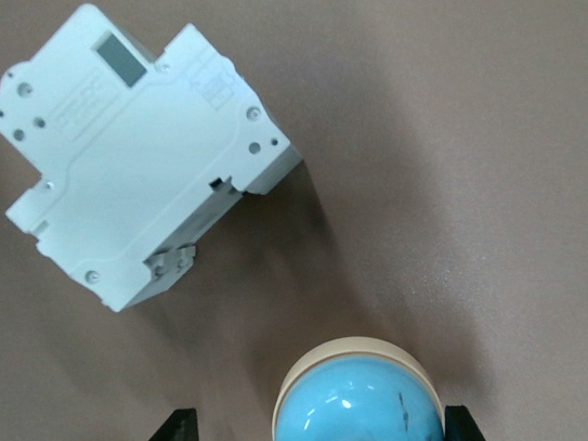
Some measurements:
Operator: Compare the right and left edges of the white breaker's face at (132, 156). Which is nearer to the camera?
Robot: Right.
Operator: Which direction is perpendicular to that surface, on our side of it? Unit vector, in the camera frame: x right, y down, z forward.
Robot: [-0.13, 0.02, -0.99]
